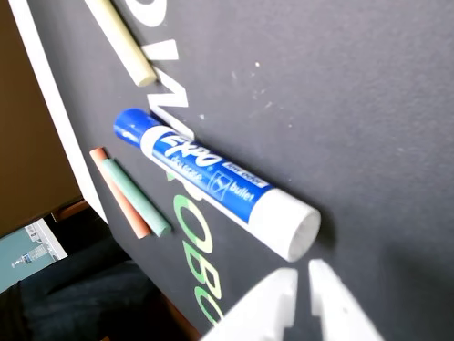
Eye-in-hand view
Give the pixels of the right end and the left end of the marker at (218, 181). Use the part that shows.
(312, 243) and (117, 116)
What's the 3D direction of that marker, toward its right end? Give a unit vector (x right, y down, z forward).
(0.65, 0.41, -0.65)
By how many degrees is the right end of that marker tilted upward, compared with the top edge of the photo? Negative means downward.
-33
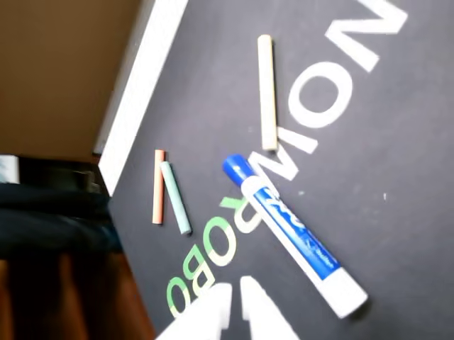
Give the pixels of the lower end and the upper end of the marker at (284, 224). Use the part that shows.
(355, 309) and (228, 157)
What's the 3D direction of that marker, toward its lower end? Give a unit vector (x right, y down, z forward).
(0.53, 0.66, -0.54)
